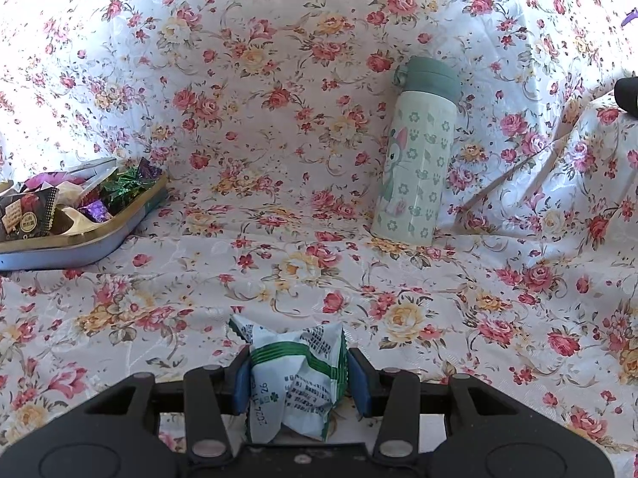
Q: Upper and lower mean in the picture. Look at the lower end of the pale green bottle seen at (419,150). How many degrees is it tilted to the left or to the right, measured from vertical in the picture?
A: 12 deg left
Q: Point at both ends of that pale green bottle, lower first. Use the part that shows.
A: (396,242) and (435,58)
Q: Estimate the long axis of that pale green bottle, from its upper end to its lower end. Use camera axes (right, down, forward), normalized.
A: [-0.20, 0.95, 0.23]
